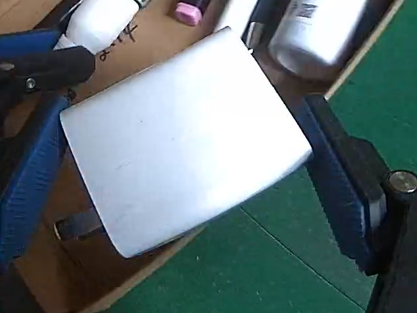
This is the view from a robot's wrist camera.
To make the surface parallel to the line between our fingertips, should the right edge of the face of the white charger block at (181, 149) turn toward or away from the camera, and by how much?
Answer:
turn it away from the camera by 8 degrees
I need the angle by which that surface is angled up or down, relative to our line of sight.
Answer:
up by 12 degrees
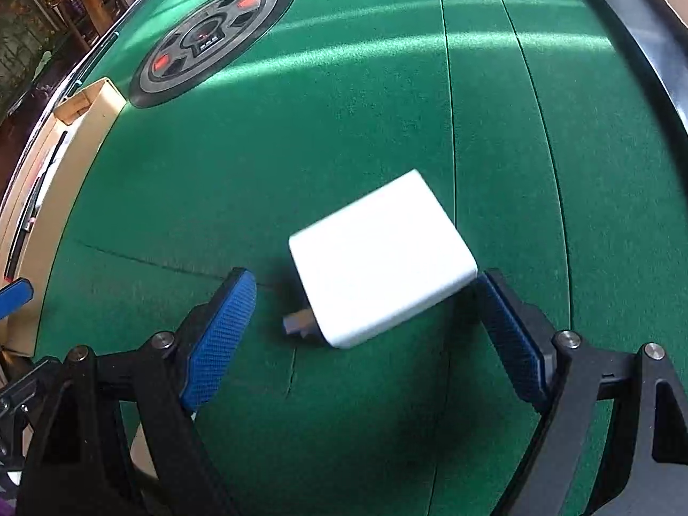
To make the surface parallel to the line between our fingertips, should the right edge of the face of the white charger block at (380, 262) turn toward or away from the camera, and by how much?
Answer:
turn it away from the camera by 16 degrees
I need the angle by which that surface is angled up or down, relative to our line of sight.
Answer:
up by 18 degrees
